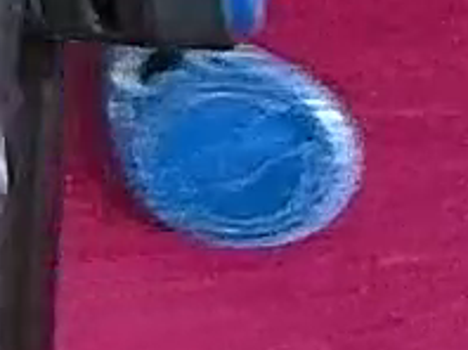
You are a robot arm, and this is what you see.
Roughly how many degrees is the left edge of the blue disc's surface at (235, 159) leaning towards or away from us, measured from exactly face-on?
Away by 6 degrees.
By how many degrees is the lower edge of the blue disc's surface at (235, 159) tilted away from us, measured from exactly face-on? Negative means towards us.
25
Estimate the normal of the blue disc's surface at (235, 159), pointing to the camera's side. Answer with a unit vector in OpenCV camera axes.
[-0.10, 0.43, -0.90]
